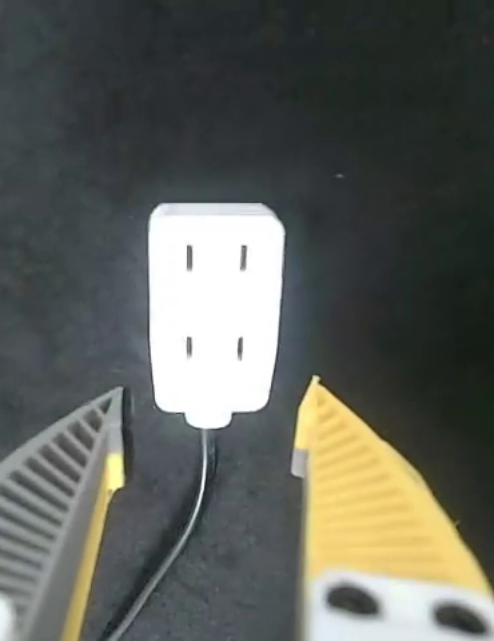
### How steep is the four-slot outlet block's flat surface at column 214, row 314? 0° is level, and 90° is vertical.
1 degree.

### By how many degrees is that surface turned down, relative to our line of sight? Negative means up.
23

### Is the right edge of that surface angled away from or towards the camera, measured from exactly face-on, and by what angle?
1 degree away.

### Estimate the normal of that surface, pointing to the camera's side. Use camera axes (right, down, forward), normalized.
(0.07, 0.39, -0.92)

